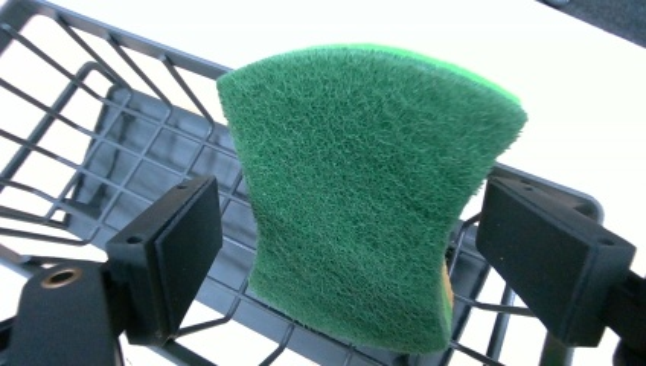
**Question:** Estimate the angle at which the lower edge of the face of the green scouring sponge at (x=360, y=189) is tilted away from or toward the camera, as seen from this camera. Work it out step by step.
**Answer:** Normal (right, down, forward): x=-0.29, y=0.43, z=-0.86
Result: away by 27 degrees

